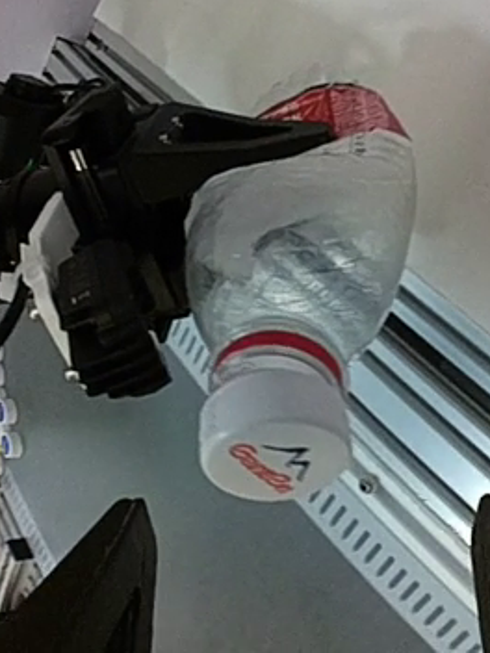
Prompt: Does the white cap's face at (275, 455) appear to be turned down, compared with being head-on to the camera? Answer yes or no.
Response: Yes.

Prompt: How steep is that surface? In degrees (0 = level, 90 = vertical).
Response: 57°.

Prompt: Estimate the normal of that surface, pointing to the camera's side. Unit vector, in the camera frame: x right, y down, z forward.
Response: x=-0.03, y=0.66, z=-0.75

